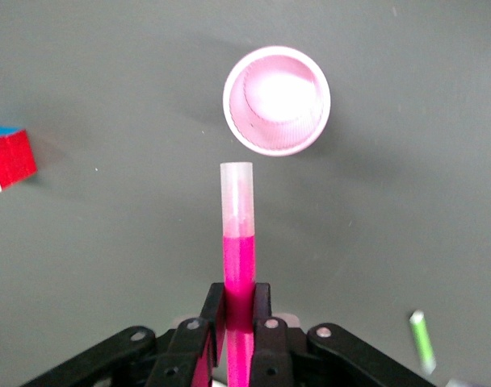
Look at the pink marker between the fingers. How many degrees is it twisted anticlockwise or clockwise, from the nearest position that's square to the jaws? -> 0°
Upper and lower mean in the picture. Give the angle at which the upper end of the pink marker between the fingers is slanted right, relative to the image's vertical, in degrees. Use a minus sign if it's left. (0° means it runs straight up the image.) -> -1
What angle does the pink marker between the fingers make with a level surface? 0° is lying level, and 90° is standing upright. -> 25°
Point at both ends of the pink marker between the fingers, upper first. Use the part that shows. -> x=237, y=163 and x=241, y=386
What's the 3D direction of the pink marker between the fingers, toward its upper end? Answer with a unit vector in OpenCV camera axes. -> x=-0.01, y=-1.00, z=-0.03
